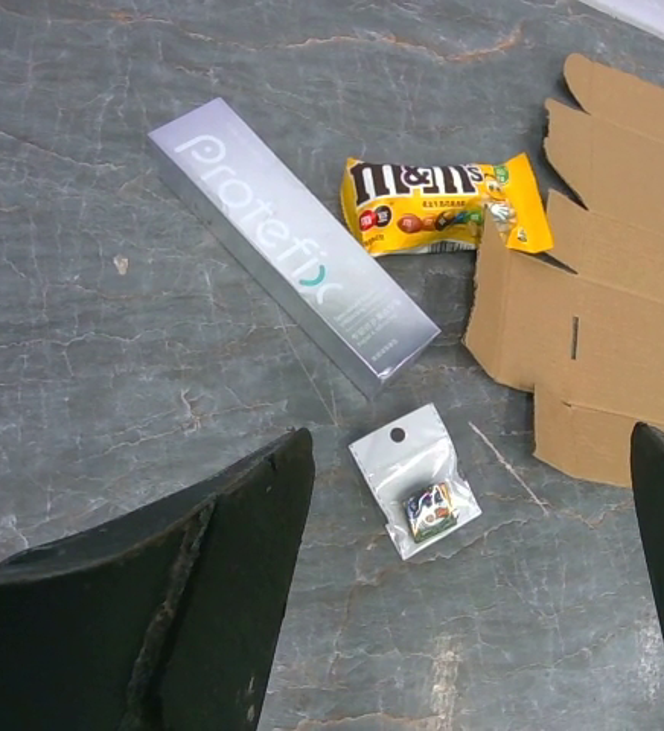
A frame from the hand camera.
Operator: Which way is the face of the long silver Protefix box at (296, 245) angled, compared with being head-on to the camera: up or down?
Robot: Up
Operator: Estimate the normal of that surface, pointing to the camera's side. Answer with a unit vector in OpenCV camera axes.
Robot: x=0.10, y=-0.28, z=-0.95
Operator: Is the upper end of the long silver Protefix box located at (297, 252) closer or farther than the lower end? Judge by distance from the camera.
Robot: Farther
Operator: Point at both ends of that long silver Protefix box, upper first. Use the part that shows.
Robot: (172, 115) and (403, 368)
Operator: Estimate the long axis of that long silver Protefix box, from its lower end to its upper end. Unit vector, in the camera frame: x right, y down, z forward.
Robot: x=-0.66, y=-0.74, z=0.14
